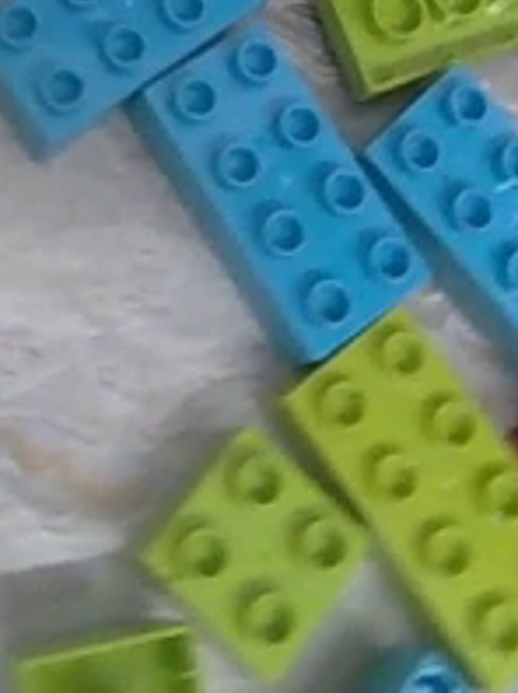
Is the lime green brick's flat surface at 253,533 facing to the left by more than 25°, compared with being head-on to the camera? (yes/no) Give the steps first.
Normal (right, down, forward): (0.26, -0.11, -0.96)
Result: no

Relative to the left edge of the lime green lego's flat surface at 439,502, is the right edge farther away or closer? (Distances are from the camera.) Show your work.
Normal (right, down, forward): (0.30, -0.11, -0.95)
Result: farther away

